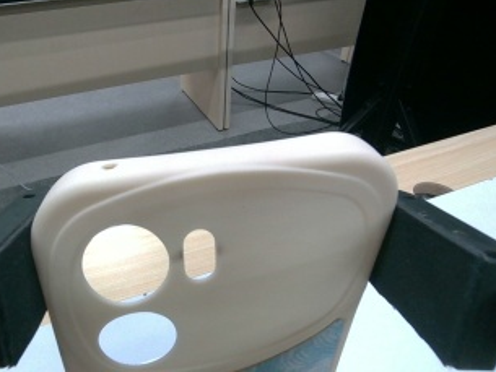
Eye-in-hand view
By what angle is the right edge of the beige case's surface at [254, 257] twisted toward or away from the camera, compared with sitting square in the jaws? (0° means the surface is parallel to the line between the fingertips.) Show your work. Normal (right, down, forward): x=0.30, y=0.41, z=-0.86
Line between the fingertips: x=0.98, y=0.00, z=0.18
Result: 8° away.
